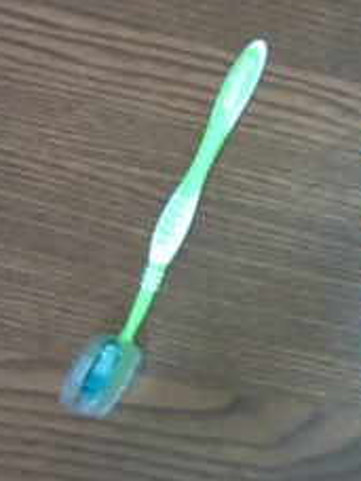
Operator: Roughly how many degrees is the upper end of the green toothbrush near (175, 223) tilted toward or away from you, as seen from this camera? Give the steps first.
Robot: Ends: upper (259, 39); lower (88, 416)
Axis, lower to upper (right, down, forward): x=0.39, y=-0.92, z=0.05
Result: 4 degrees away
